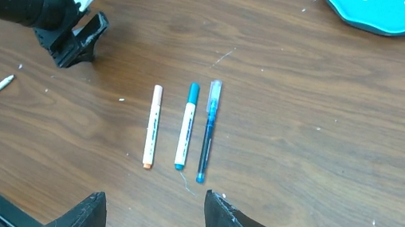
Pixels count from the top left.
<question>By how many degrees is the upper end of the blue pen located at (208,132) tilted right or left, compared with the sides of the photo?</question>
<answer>Right by 9°.</answer>
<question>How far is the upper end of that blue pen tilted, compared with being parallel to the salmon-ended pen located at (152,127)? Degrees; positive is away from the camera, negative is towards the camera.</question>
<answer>-1</answer>
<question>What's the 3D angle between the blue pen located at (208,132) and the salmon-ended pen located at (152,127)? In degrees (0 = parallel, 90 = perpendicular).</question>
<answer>3°.</answer>
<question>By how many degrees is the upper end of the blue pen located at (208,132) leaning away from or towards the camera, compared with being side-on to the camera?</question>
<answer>Away by 16°.</answer>
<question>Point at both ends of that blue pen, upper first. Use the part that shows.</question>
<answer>(217,79) and (200,183)</answer>
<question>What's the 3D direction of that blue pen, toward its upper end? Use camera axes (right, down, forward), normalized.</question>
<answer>x=0.15, y=-0.94, z=0.32</answer>
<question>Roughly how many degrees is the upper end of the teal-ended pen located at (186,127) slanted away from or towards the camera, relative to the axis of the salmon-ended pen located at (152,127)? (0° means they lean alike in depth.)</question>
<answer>Towards by 2°.</answer>
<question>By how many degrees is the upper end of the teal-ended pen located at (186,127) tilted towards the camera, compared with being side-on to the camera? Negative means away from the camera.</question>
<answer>-15</answer>
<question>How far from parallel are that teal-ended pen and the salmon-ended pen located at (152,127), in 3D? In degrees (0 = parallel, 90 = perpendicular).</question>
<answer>5°.</answer>
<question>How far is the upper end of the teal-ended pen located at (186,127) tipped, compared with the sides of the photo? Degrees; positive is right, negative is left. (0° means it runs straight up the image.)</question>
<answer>12</answer>
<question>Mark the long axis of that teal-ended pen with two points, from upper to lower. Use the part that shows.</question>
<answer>(195,83) and (177,169)</answer>
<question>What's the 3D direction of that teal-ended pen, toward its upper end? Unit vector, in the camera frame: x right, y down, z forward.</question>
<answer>x=0.18, y=-0.93, z=0.31</answer>
